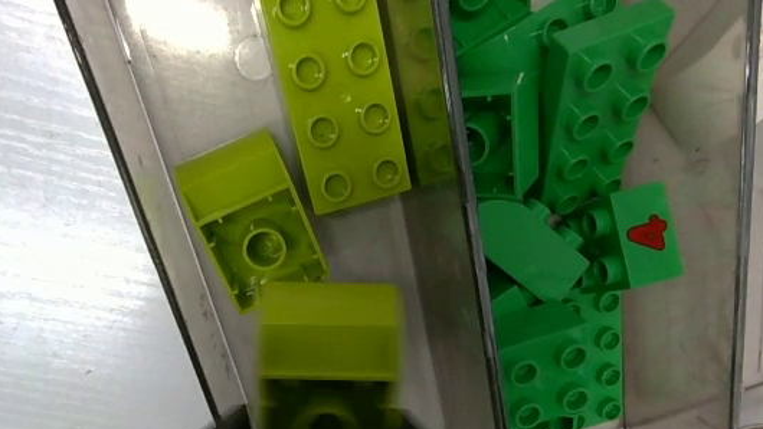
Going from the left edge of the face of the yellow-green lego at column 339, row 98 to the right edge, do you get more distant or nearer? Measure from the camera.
more distant

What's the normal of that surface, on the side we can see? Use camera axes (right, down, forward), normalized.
x=0.23, y=0.17, z=-0.96

